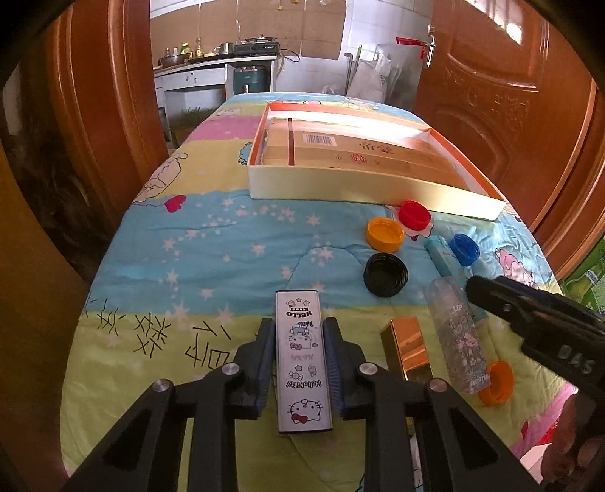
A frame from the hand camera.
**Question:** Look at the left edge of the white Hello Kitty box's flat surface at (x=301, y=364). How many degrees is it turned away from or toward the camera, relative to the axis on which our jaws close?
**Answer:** Toward by 3 deg.

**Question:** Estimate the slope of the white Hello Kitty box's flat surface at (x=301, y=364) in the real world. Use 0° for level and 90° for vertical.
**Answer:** 1 deg.

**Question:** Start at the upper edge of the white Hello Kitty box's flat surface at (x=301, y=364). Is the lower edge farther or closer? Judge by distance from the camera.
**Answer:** Closer.

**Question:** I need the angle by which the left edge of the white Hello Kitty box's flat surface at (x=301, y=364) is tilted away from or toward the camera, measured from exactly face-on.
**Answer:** Toward by 4 deg.

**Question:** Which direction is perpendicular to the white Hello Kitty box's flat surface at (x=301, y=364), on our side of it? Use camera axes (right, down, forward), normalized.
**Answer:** (0.08, -0.65, -0.75)

